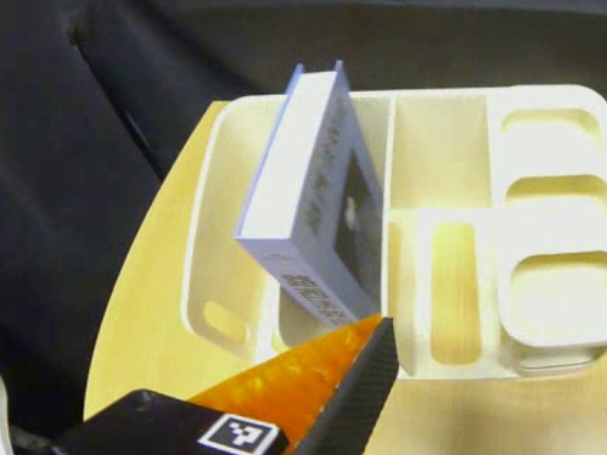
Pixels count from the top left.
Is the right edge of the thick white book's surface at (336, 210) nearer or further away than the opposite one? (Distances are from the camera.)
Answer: further away
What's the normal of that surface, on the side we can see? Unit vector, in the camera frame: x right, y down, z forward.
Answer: (0.91, -0.02, -0.42)
